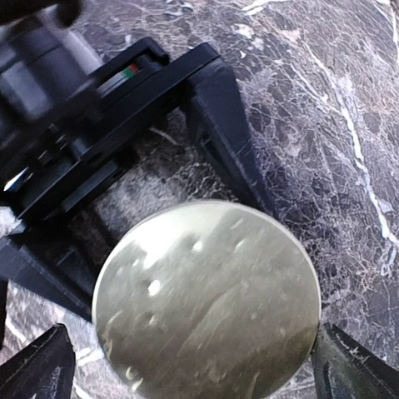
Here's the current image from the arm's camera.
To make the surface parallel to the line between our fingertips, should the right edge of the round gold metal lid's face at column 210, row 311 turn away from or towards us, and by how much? Turn it away from us by 1°
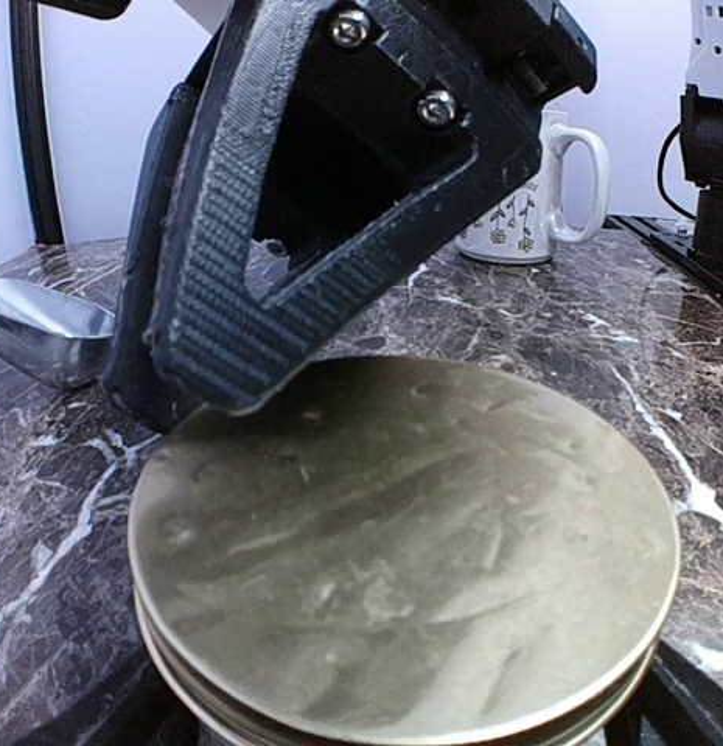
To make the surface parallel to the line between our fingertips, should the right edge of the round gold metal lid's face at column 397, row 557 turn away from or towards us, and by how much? Turn it towards us by 2°
